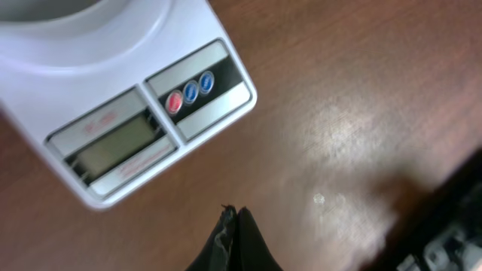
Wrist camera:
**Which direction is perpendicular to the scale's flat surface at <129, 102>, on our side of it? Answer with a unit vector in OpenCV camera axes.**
(0.36, 0.10, -0.93)

